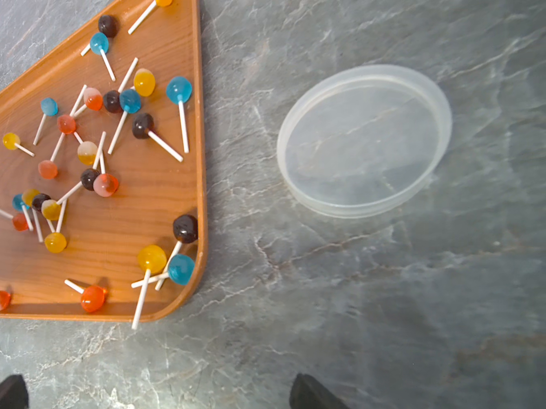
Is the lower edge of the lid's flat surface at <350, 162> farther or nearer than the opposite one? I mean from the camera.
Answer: Nearer.
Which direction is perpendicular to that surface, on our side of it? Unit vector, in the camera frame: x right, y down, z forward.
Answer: [-0.19, -0.28, -0.94]
